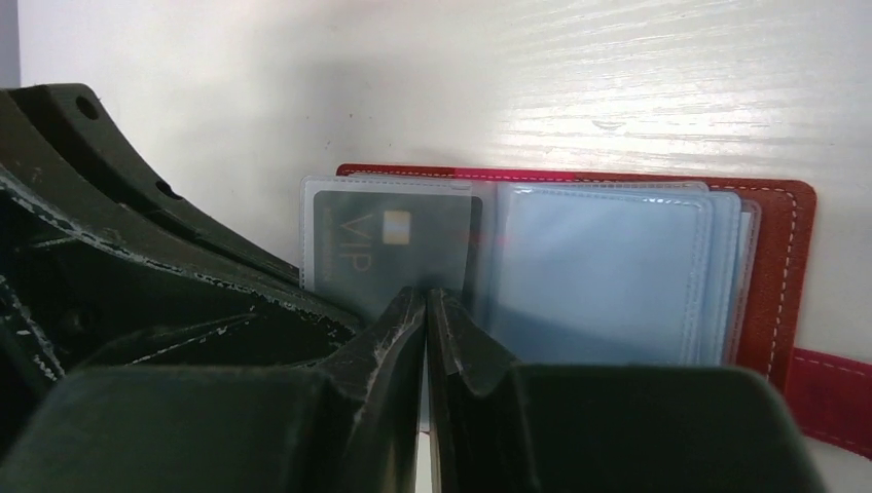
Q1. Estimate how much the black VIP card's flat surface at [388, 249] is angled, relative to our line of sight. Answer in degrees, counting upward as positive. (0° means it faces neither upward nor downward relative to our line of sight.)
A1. -3

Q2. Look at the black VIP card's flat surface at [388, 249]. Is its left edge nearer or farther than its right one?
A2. Farther.

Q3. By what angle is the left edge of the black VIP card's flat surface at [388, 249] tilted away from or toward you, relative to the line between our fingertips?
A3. 9 degrees away.

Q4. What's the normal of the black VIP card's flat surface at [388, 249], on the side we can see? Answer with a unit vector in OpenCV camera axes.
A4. [-0.15, 0.04, -0.99]

